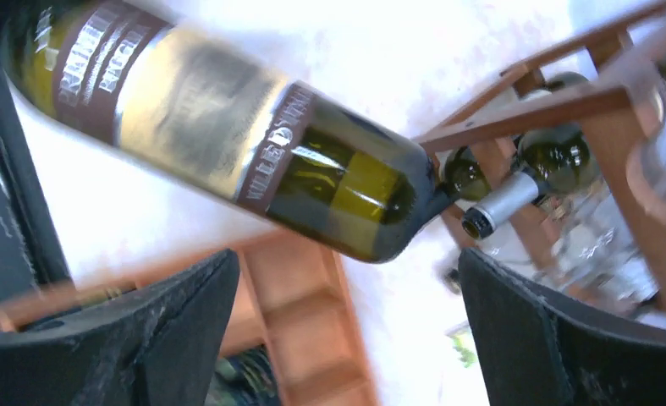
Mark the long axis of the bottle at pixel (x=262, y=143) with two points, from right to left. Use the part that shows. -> (x=439, y=231) and (x=9, y=17)
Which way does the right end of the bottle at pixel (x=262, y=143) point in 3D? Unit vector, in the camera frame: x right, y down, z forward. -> (0.89, 0.43, 0.12)
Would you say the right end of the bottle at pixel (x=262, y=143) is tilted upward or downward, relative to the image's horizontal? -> down
